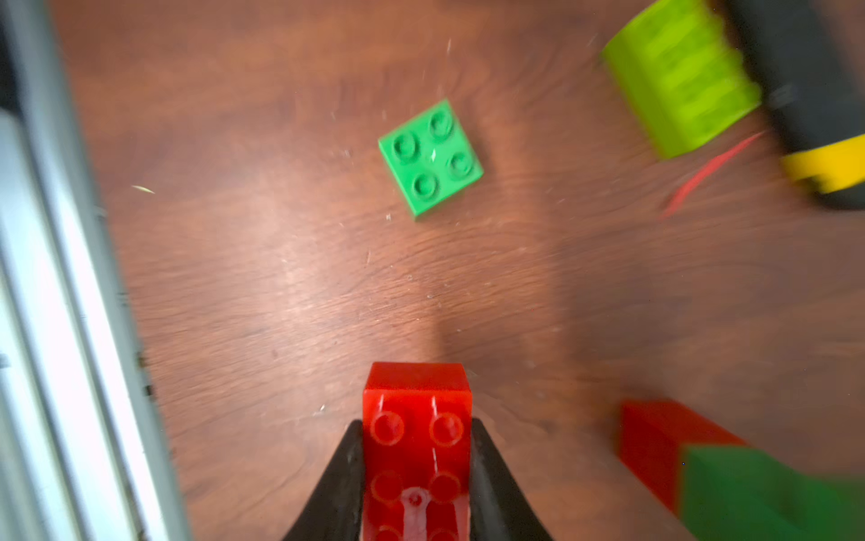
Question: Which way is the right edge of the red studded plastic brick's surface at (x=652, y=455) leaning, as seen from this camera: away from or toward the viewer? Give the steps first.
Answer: Normal (right, down, forward): (-0.99, -0.07, 0.08)
Result: Toward the viewer

